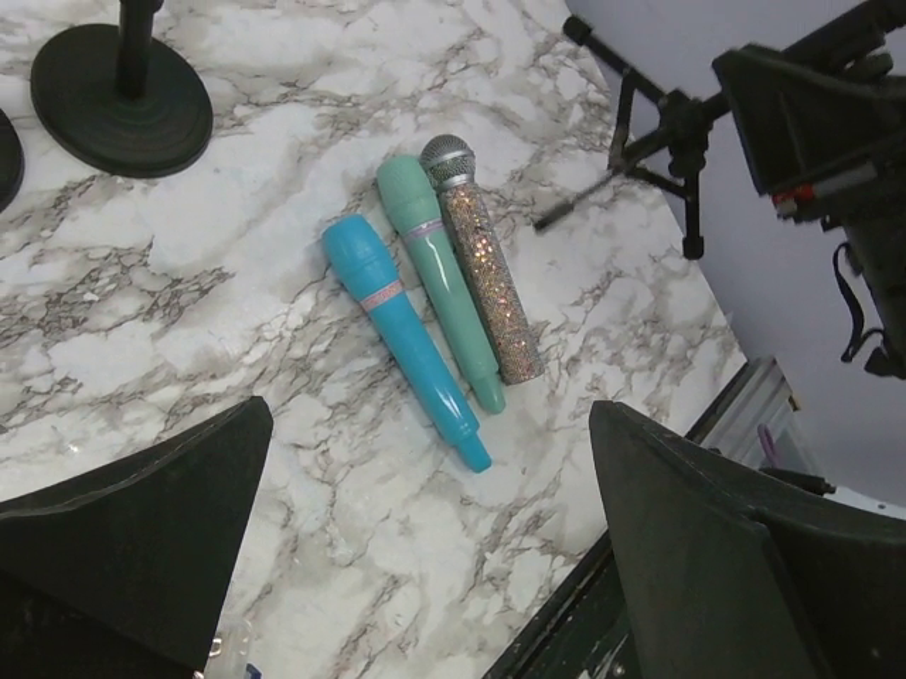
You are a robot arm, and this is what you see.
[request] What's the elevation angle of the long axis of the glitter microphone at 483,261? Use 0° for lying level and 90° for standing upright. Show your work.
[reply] Ends: upper 437,136; lower 526,380
Axis, lower to upper (right, down, forward): (-0.35, -0.94, -0.04)
Up: (0.53, -0.21, -0.82)
Result: 3°
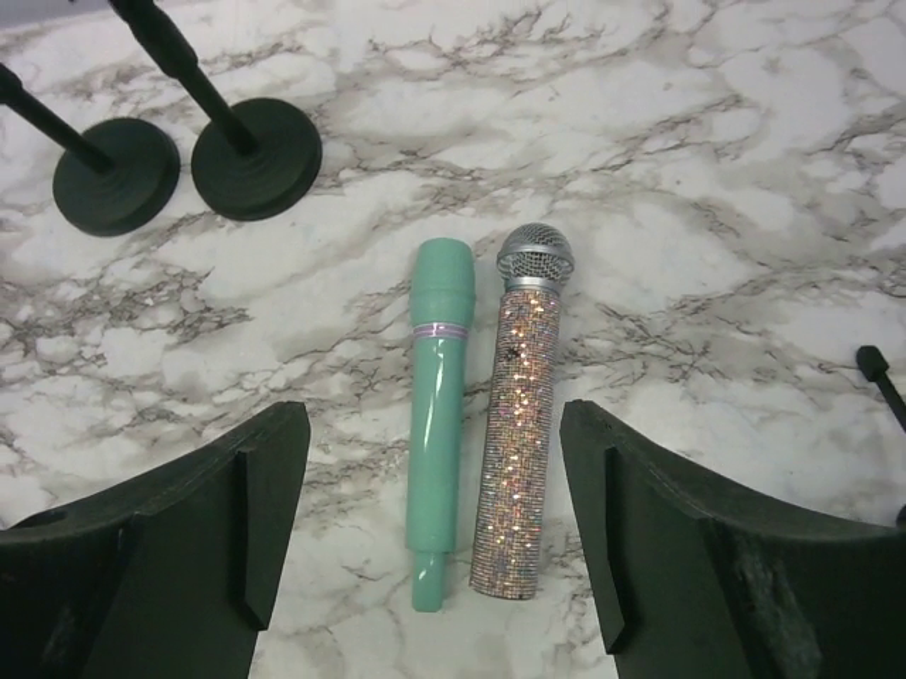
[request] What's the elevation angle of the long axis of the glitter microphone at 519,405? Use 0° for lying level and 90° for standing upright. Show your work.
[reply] Ends: upper 535,223; lower 502,598
Axis, lower to upper (right, down, forward): (0.11, -0.98, 0.19)
Up: (-0.14, -0.28, -0.95)
Result: 4°
